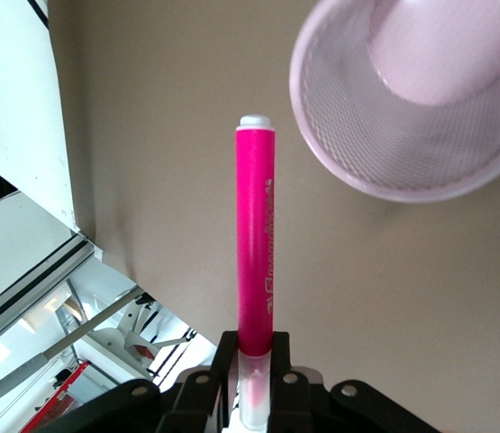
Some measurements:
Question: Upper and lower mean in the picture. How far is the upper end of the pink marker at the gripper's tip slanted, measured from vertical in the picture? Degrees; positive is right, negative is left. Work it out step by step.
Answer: Ends: upper (257, 114); lower (252, 429)
Result: 1

